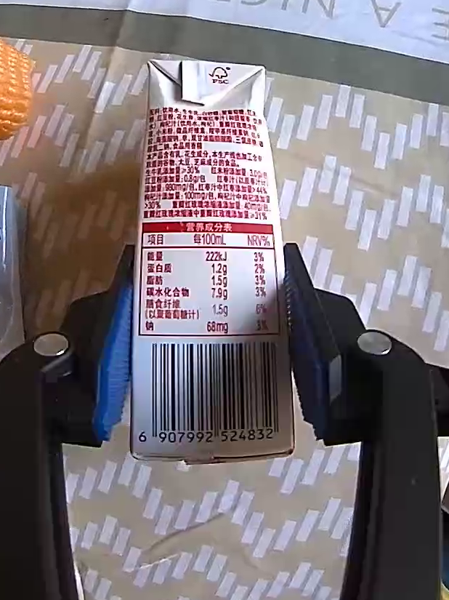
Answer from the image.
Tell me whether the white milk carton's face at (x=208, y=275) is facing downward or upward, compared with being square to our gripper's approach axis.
upward
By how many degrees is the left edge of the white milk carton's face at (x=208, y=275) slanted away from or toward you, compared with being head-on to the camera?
toward me by 5 degrees
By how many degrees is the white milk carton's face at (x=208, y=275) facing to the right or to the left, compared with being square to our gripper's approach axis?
to the right by 6 degrees
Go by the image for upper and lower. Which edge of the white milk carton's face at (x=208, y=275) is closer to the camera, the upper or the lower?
the lower edge
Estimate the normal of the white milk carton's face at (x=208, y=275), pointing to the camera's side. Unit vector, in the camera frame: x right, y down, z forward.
x=0.12, y=-0.19, z=-0.97
